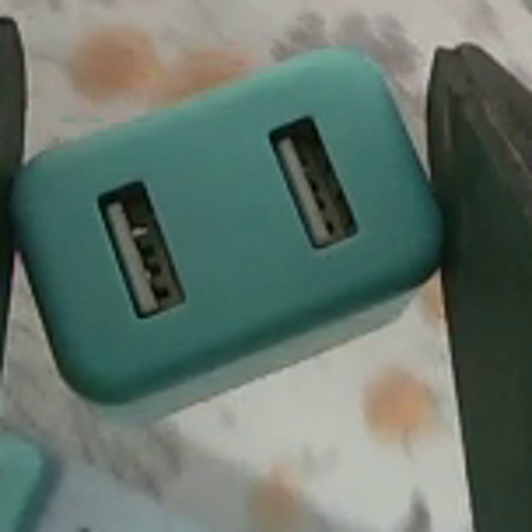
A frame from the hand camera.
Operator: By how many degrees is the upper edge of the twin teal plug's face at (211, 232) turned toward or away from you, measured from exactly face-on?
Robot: 4° toward
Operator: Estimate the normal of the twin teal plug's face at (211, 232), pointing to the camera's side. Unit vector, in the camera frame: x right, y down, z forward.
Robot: [0.01, 0.09, -1.00]
